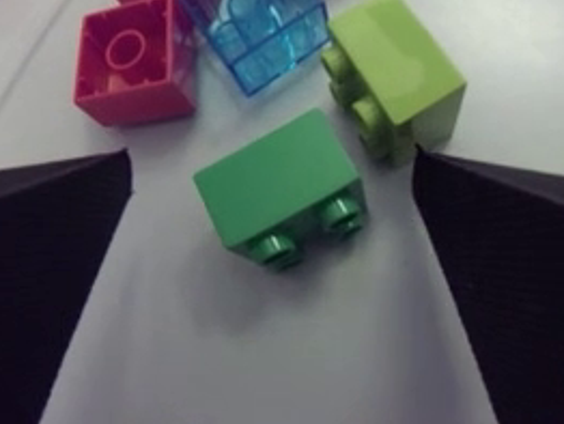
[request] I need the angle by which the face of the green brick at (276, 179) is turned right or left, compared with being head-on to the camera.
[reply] 12° left
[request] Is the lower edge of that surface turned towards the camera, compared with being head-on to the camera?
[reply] yes
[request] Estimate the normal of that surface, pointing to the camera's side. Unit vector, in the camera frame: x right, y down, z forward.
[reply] [-0.20, -0.21, -0.96]
